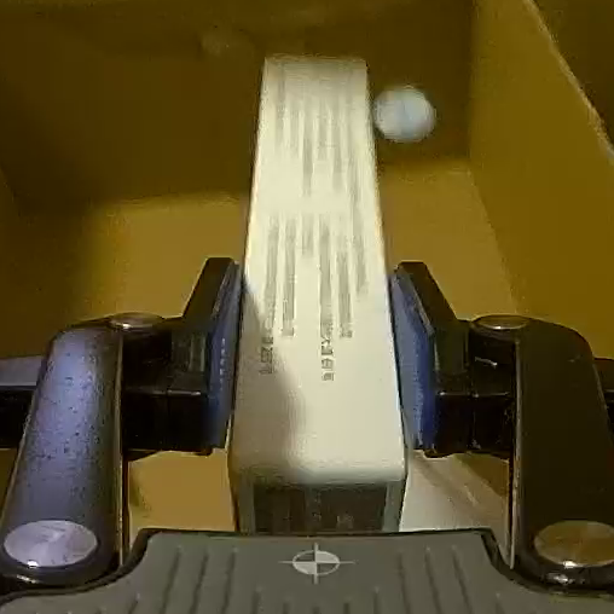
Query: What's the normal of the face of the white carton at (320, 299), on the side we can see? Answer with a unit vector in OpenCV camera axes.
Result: [-0.02, -0.70, -0.71]
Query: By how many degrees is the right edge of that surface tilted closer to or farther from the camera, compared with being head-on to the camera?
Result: 1 degree closer
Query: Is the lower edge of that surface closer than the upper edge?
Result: Yes
